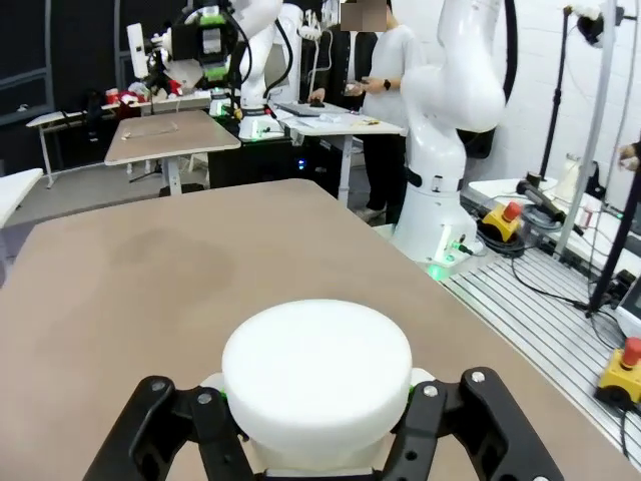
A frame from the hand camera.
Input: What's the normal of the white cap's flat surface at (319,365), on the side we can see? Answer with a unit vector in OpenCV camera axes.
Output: (-0.05, -0.89, -0.45)
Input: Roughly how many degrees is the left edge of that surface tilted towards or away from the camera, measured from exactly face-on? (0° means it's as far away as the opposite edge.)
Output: 4 deg away from the camera
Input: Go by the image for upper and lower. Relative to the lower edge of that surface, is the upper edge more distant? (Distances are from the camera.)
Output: yes
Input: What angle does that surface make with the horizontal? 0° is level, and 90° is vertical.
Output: 5 deg
